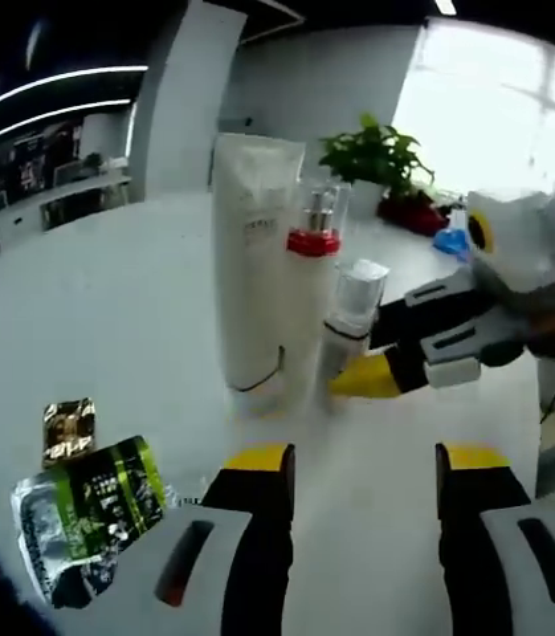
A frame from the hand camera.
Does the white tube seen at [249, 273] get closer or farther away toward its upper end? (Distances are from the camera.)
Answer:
Closer.
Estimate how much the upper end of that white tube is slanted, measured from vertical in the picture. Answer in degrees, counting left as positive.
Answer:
0
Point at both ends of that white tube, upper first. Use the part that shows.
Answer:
[258, 134] and [258, 414]
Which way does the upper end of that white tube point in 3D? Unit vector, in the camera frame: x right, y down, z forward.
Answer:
(0.02, -0.83, -0.55)
